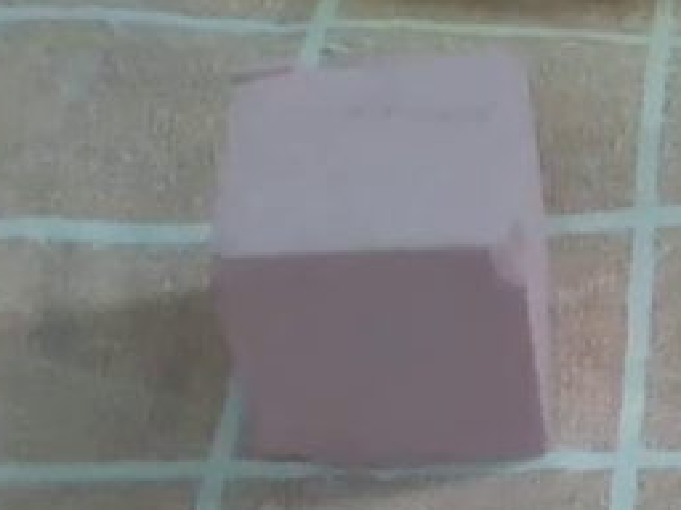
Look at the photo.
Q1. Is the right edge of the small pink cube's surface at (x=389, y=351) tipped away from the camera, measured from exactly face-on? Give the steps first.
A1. Normal (right, down, forward): x=-0.13, y=0.70, z=-0.71
Result: no

